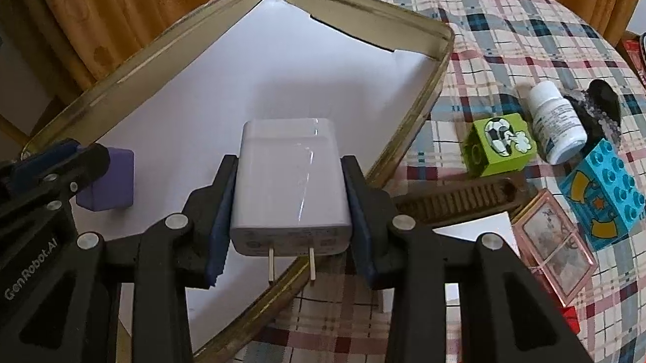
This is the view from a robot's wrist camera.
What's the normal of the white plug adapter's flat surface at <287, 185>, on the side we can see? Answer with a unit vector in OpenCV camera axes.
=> (0.07, -0.60, -0.80)
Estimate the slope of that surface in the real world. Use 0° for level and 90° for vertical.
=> 15°
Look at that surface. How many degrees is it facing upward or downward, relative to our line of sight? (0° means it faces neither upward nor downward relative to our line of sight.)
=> up by 36°
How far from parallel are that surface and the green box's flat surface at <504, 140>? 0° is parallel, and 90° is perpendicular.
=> 15°
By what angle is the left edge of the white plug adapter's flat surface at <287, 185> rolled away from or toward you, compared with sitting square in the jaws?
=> away by 1°
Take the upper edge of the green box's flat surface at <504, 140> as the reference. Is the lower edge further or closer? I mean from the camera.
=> closer
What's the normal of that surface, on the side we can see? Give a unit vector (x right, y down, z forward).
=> (-0.06, -0.42, -0.91)
